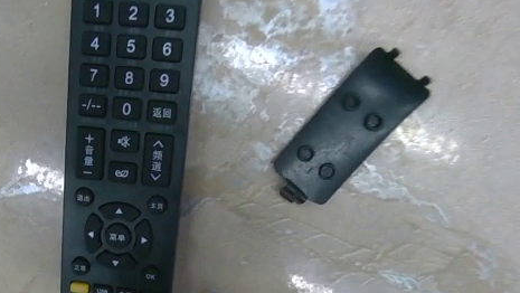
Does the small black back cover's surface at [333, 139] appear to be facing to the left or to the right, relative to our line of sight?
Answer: To the right
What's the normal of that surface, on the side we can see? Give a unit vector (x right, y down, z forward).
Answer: [0.07, 0.02, -1.00]
